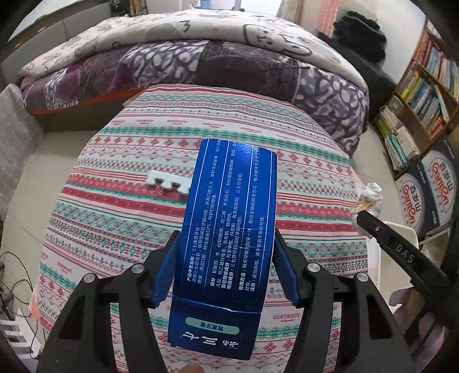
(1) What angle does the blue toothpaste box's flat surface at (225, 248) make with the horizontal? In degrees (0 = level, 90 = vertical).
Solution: 10°.
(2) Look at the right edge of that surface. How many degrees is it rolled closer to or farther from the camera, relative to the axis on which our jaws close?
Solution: 2° closer.
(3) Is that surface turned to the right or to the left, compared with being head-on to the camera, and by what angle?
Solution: 2° left.
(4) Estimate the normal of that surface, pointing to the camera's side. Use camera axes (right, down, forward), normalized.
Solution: [-0.01, -0.33, -0.94]
